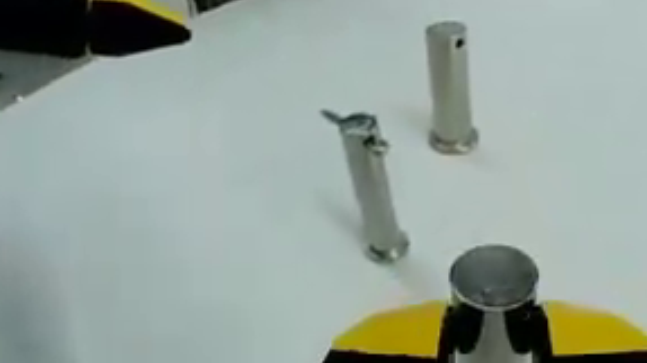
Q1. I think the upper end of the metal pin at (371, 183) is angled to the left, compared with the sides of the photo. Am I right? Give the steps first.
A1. Ends: upper (355, 104); lower (389, 261)
Result: yes

